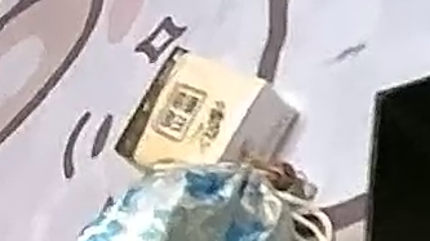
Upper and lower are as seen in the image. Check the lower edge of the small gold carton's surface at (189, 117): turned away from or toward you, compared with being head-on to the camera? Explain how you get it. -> Normal (right, down, forward): (-0.65, -0.48, -0.59)
Result: Toward me.
